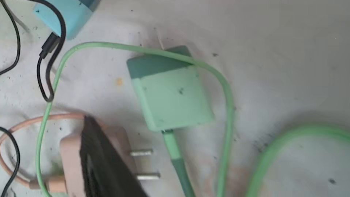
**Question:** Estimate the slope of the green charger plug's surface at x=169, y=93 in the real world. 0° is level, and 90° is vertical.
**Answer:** 3°

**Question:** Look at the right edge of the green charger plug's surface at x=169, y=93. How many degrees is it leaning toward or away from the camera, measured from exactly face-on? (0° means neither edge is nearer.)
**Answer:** 4° away

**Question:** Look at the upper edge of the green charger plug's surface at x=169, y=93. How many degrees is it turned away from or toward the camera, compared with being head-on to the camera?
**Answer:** 6° toward

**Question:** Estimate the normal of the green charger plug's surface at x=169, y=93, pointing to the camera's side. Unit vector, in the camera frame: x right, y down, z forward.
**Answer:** [0.08, 0.12, -0.99]

